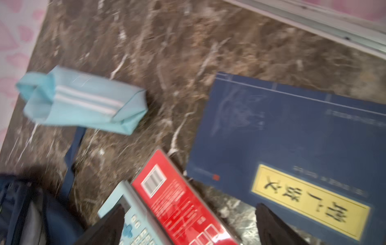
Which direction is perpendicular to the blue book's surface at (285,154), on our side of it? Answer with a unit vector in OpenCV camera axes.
[-0.28, -0.09, -0.96]

